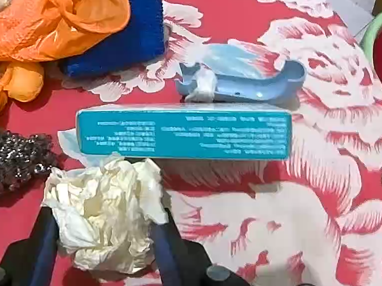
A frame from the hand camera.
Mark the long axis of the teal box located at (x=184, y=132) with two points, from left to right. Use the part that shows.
(x=76, y=133) and (x=291, y=131)

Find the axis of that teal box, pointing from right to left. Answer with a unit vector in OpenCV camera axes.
[-1.00, 0.00, 0.03]

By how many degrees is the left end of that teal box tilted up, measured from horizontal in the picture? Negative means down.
0

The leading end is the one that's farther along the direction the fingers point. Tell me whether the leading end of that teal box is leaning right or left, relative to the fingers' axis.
left

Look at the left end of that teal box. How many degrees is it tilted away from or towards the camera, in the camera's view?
away by 4 degrees

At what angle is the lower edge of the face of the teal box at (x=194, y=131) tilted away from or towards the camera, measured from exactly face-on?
away by 6 degrees

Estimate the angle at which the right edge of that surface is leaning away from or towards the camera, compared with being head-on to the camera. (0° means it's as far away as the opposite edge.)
towards by 2 degrees

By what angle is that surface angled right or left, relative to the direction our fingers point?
left by 18 degrees

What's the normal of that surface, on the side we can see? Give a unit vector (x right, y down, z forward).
[-0.04, 0.14, -0.99]

